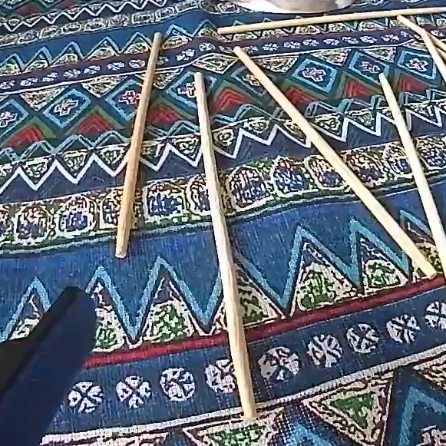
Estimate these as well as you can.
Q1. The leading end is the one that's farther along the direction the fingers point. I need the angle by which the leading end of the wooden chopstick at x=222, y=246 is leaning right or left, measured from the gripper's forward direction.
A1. Left by 13 deg

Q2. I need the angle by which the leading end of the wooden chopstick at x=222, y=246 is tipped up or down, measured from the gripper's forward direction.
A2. Up by 24 deg

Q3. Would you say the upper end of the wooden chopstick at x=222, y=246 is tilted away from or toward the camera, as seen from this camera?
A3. Away

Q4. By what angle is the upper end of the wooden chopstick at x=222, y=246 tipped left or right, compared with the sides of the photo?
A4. Left by 9 deg

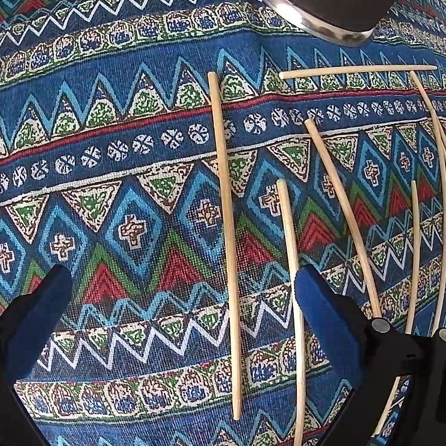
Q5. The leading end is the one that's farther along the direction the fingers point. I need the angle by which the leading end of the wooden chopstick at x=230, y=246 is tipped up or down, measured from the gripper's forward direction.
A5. Up by 64 deg

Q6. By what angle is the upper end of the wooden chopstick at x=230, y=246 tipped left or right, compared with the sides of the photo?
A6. Left by 4 deg

